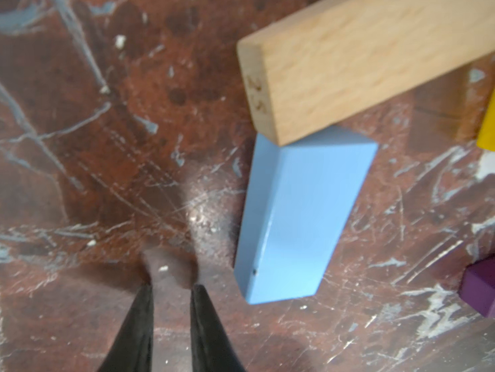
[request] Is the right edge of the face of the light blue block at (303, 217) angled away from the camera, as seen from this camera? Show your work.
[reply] Normal (right, down, forward): (0.37, 0.52, -0.77)
Result: yes
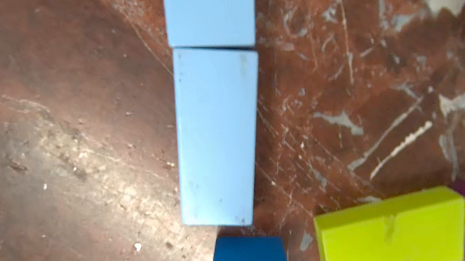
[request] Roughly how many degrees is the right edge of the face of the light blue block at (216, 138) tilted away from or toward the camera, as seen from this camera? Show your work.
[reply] Normal (right, down, forward): (-0.05, 0.17, -0.99)
Result: toward by 5 degrees
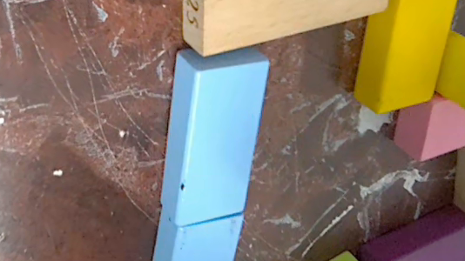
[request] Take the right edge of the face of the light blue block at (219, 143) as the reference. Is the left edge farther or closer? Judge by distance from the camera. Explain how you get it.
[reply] Normal (right, down, forward): (0.51, 0.52, -0.69)
Result: closer
